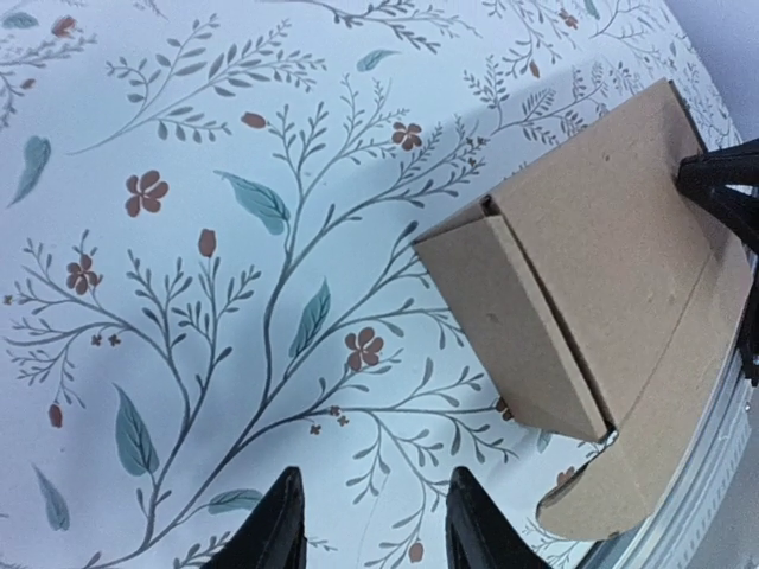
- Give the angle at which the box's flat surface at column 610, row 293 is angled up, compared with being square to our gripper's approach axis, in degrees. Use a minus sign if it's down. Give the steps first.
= Normal (right, down, forward): (0.34, -0.14, -0.93)
Fingers: (0.00, -0.43, 0.90)
Result: 34
